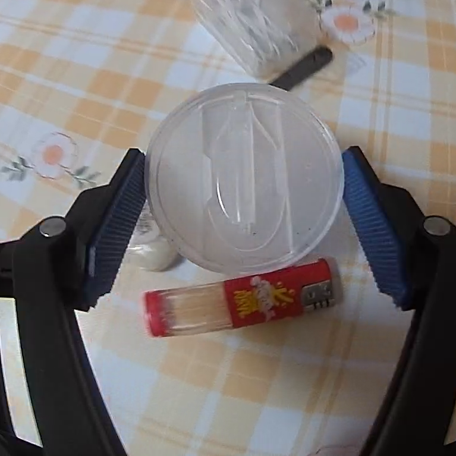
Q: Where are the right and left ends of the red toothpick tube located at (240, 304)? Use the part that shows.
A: (334, 282) and (144, 315)
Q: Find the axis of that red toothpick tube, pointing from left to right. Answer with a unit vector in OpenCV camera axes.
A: (0.96, -0.21, -0.18)
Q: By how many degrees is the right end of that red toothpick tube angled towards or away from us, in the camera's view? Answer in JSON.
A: {"direction": "towards", "degrees": 11}
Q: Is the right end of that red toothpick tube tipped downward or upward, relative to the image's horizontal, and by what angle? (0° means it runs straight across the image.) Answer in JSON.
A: {"direction": "up", "degrees": 10}
